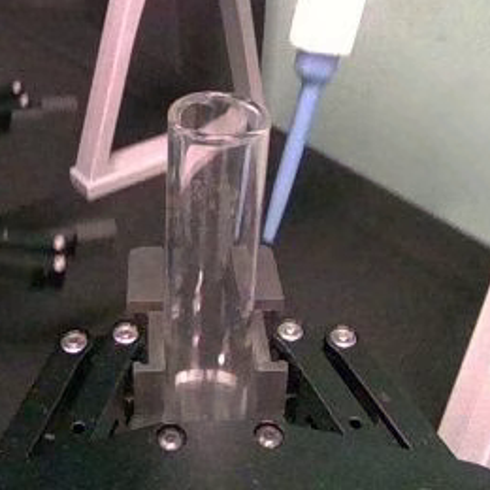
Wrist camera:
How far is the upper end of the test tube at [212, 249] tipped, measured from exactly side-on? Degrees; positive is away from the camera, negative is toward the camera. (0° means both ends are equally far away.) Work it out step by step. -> Ends: upper [212, 92]; lower [211, 423]
Axis, lower to upper (right, down, forward): (0.03, -0.87, -0.50)
Result: -32
